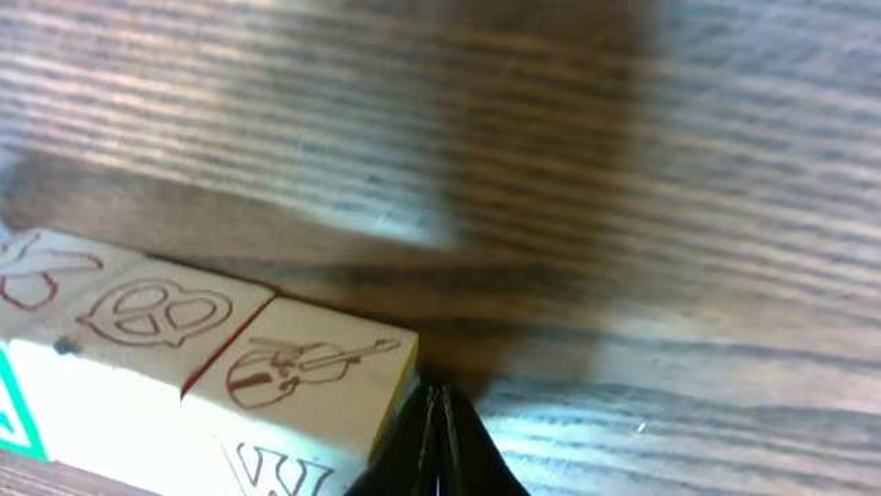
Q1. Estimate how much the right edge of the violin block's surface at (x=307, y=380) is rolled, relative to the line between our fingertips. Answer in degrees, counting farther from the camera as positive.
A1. 9

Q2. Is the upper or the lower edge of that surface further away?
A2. upper

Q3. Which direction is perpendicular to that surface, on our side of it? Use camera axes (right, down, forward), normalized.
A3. x=0.17, y=-0.84, z=-0.51

